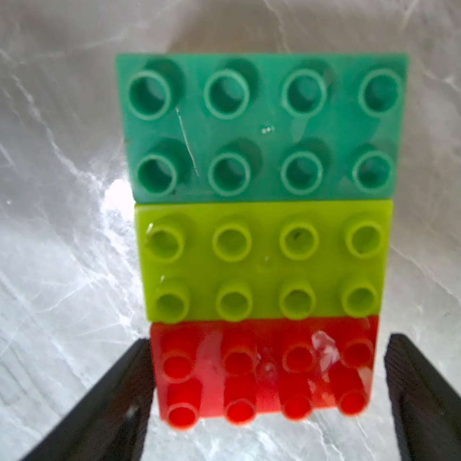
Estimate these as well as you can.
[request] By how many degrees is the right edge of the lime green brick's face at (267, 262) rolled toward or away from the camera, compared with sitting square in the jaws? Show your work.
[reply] Normal (right, down, forward): x=-0.05, y=0.41, z=-0.91
Line between the fingertips: x=0.99, y=0.02, z=-0.10
Result: Away by 3 degrees.
